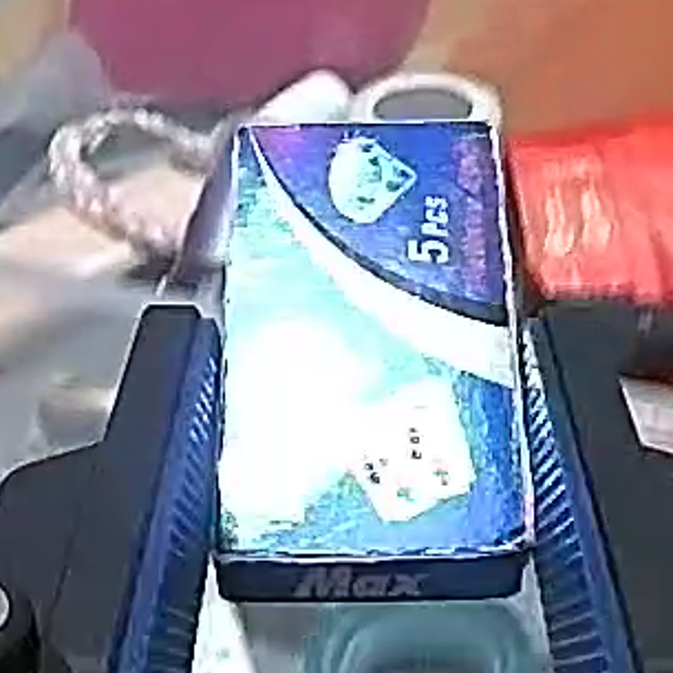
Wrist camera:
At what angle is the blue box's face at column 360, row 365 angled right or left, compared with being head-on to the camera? Left by 1°
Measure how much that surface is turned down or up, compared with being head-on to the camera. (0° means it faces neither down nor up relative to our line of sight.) Up by 30°
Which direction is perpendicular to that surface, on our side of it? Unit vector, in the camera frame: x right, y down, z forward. x=-0.02, y=-0.51, z=-0.86
